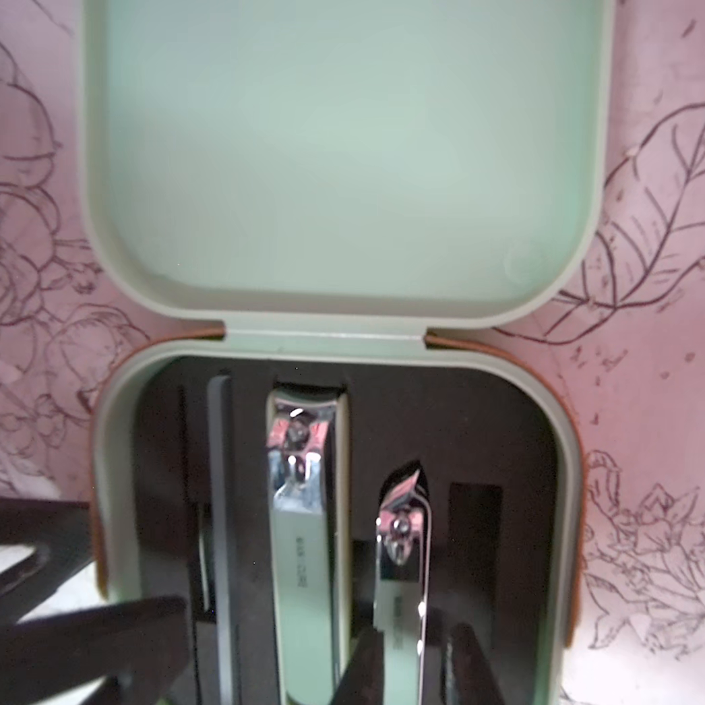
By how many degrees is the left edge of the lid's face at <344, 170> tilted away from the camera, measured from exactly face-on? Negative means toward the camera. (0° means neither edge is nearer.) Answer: 11
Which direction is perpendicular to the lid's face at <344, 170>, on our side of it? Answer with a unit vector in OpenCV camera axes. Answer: [-0.18, 0.00, -0.98]
